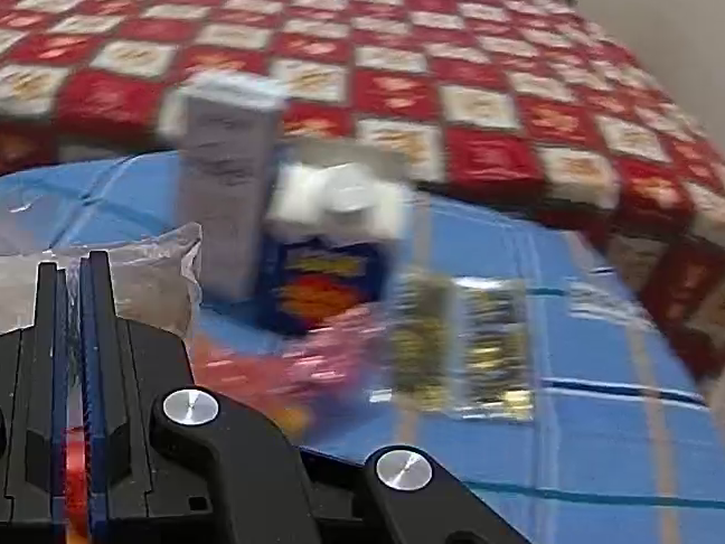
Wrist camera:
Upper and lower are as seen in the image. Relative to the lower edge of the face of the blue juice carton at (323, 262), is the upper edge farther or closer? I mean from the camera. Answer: Closer
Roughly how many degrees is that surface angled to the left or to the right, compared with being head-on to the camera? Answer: 5° to the left
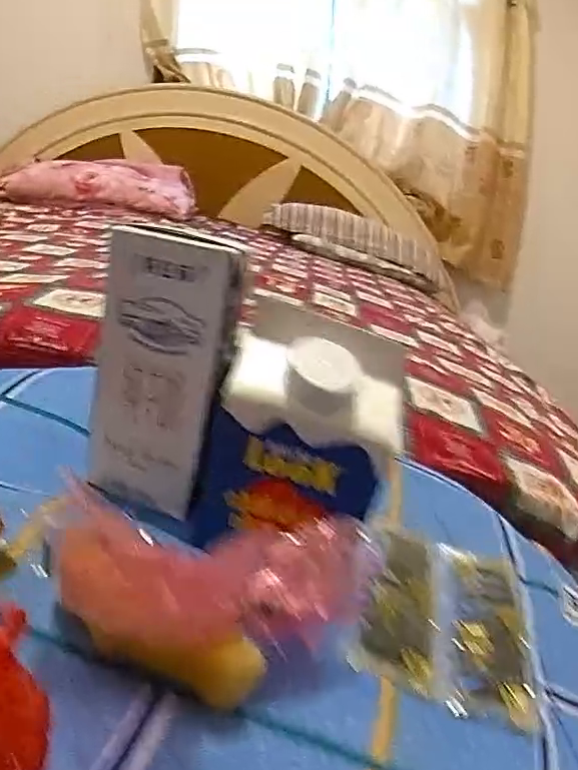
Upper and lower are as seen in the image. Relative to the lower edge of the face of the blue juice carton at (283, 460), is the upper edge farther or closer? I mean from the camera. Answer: Closer
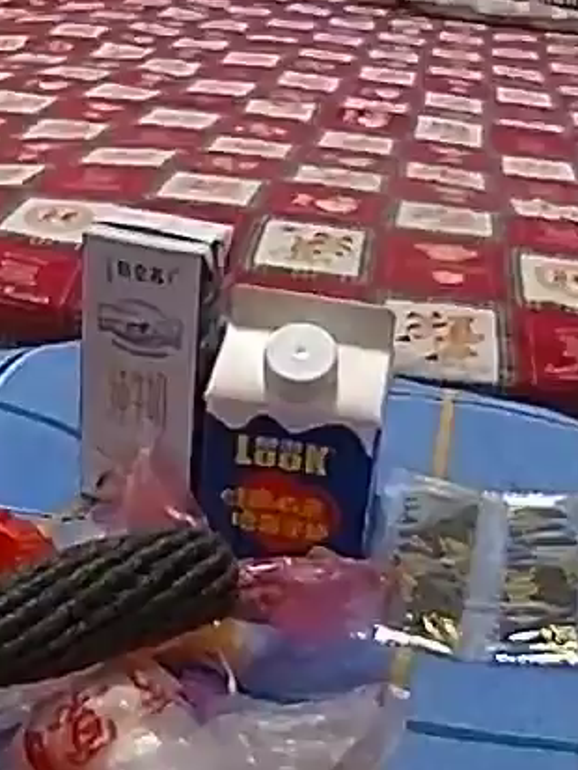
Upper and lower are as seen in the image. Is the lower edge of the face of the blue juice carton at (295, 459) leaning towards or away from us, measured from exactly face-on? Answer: Away from us
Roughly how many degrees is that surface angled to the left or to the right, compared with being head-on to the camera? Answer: 9° to the left
